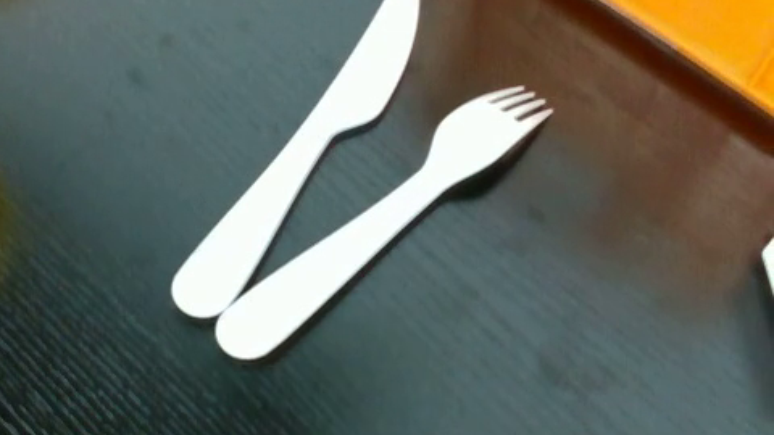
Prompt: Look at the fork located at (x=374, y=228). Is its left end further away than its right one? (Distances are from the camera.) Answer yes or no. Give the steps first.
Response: Ends: left (x=225, y=353); right (x=537, y=90)
Axis, right to left (right, down, forward): x=-0.68, y=0.56, z=-0.47
Result: No

